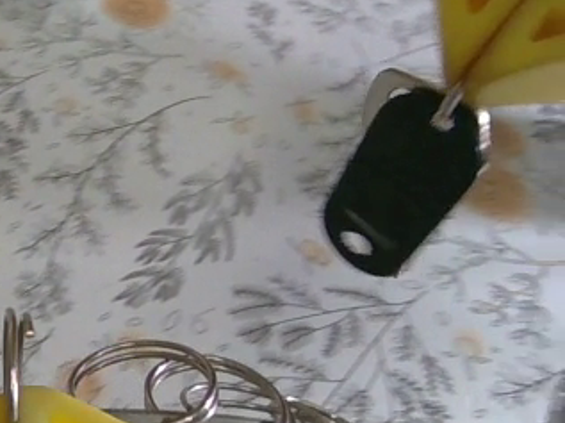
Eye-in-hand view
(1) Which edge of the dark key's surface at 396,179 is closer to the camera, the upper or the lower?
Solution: The upper edge.
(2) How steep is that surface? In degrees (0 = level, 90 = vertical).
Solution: 81°.
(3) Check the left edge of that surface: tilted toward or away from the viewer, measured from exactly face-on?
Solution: Away from the viewer.
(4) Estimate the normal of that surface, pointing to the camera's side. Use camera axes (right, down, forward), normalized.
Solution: x=-0.58, y=0.31, z=-0.75
